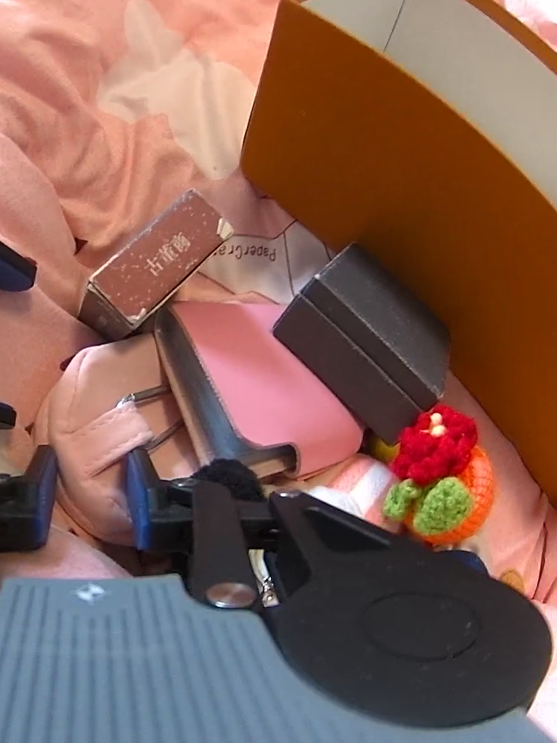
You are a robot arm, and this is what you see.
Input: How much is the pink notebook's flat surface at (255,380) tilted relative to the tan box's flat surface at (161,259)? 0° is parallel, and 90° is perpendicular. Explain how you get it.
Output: Normal (right, down, forward): [0.54, -0.58, -0.61]
Other normal: [0.43, -0.09, -0.90]
Result: 33°
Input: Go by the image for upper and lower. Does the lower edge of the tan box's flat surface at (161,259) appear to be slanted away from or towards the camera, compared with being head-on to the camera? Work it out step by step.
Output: Normal (right, down, forward): [0.43, -0.09, -0.90]
Result: Towards
